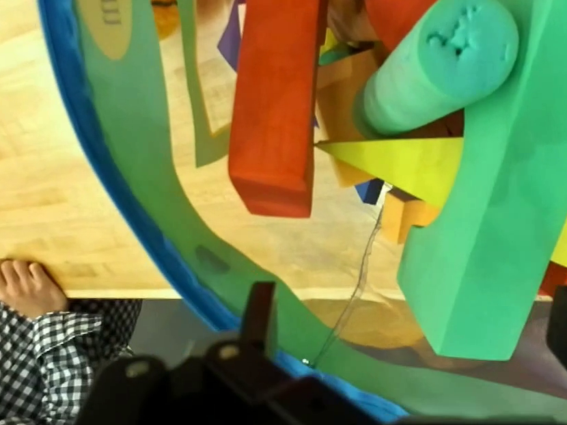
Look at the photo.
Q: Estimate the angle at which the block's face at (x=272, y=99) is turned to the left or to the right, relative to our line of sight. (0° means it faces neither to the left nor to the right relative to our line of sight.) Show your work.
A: Normal (right, down, forward): (-0.07, -0.25, -0.97)
Result: 6° left
